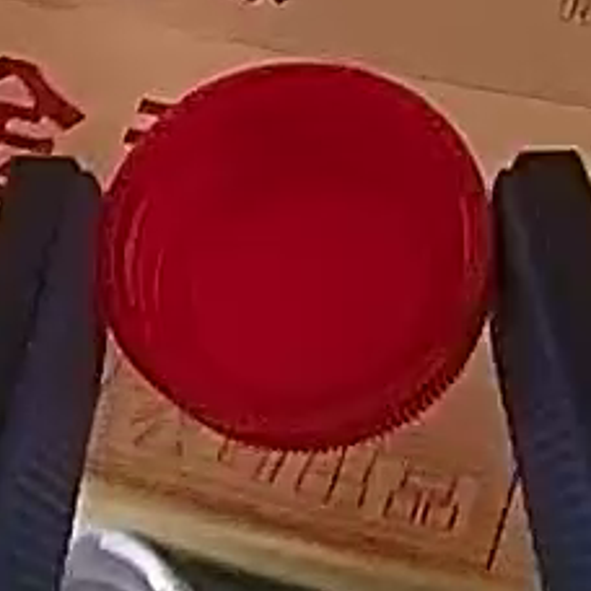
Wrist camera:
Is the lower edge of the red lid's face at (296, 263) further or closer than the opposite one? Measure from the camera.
Closer
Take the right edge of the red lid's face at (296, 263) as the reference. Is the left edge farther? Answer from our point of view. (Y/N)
Y
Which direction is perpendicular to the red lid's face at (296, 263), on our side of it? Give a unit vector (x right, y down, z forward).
[-0.16, -0.26, -0.95]
